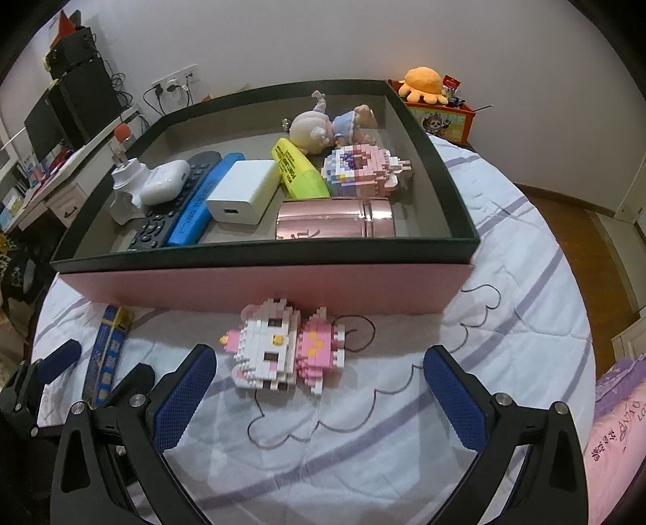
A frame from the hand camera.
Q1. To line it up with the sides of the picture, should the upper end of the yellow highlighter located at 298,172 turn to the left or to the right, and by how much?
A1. turn it right by 34°

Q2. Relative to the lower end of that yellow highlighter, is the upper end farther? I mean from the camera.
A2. yes

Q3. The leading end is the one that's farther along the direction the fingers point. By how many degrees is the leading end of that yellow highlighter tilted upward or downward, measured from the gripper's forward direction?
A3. up by 41°

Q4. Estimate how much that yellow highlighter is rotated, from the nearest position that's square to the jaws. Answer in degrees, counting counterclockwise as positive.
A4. 32

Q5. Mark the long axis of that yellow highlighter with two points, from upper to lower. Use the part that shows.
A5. 276,141 and 319,203

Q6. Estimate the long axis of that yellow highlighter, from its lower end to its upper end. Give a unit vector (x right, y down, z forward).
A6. x=-0.39, y=-0.74, z=0.55

